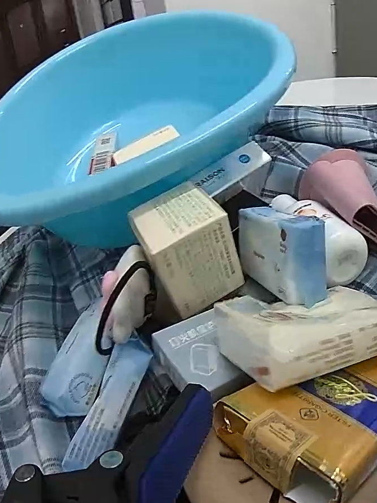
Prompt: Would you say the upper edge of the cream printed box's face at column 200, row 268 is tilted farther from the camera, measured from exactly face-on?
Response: No

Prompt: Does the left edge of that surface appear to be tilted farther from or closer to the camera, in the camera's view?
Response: Closer

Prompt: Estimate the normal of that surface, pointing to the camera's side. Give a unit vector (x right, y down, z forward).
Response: [0.33, 0.49, -0.80]

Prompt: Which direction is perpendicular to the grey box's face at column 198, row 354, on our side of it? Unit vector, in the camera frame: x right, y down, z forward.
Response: [-0.10, -0.83, -0.55]

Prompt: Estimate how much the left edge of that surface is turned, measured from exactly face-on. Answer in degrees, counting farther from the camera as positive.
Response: 9

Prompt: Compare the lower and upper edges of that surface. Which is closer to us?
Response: Lower

